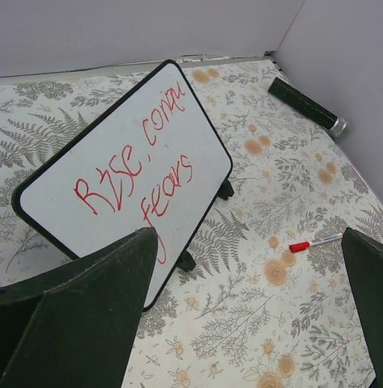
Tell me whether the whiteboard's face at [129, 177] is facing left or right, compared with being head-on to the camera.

right

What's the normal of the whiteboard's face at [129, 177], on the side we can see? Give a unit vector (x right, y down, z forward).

[0.73, -0.05, -0.68]

